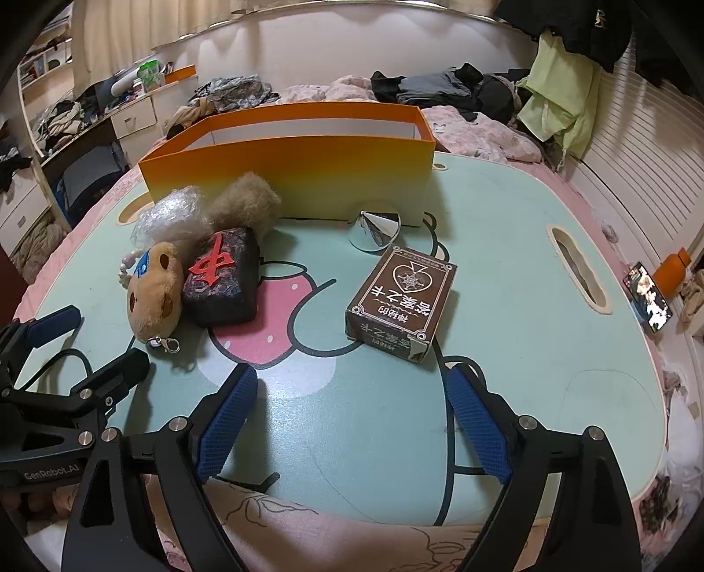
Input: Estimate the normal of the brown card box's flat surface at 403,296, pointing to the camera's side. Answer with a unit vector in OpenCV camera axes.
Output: x=0.01, y=-0.67, z=-0.74
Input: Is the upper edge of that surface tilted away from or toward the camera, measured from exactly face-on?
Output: away from the camera
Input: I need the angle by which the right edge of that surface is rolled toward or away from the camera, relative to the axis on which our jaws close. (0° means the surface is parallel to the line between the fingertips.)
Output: 0°
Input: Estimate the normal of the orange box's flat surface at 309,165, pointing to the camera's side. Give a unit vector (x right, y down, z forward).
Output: x=-0.12, y=0.77, z=-0.63
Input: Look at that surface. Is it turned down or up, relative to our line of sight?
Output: down
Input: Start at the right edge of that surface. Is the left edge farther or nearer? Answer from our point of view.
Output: farther
